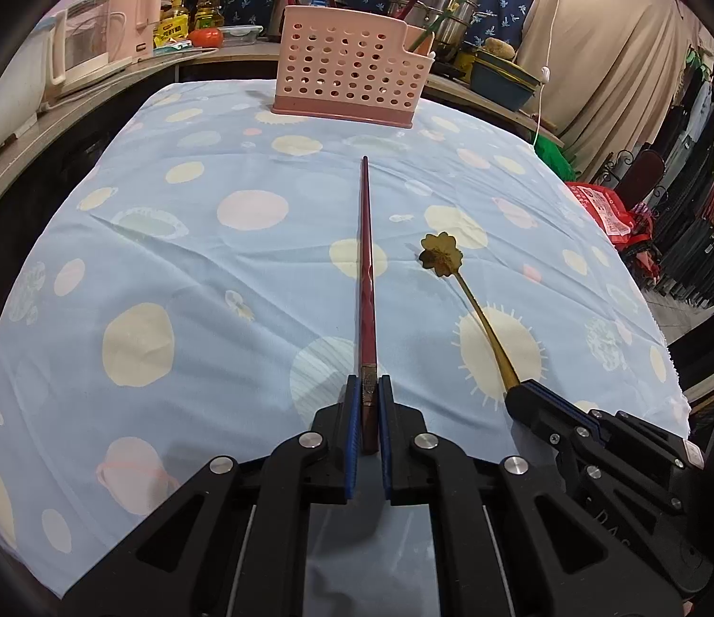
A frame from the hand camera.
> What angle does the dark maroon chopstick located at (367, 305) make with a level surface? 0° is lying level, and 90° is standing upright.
1 degree
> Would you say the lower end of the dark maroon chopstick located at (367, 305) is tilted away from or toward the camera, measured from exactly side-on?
toward the camera
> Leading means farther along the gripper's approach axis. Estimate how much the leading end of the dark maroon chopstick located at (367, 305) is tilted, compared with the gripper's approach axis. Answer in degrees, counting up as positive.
39
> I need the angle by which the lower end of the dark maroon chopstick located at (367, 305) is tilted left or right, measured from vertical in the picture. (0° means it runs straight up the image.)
1 degree right
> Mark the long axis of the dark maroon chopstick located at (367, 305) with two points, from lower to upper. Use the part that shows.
(369, 453) and (364, 156)
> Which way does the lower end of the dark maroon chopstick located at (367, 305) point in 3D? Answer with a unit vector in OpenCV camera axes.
(-0.01, 0.82, -0.58)
